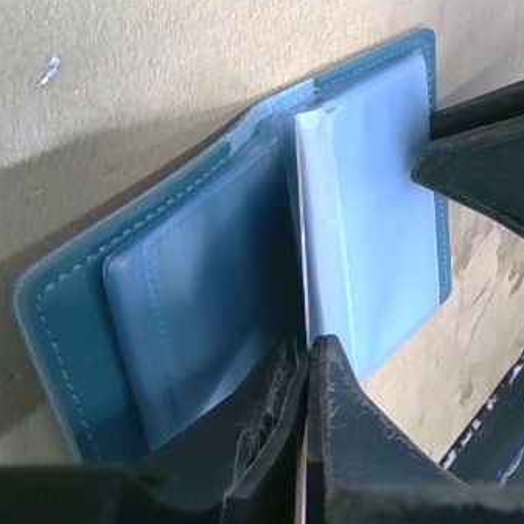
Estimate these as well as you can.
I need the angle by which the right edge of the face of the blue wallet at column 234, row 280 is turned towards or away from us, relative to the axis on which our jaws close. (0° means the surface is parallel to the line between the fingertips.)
50° away.
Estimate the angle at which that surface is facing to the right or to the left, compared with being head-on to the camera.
43° right.
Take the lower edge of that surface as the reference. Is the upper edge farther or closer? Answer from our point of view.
Closer.
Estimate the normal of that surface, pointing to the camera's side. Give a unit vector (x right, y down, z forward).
(0.69, 0.25, -0.68)
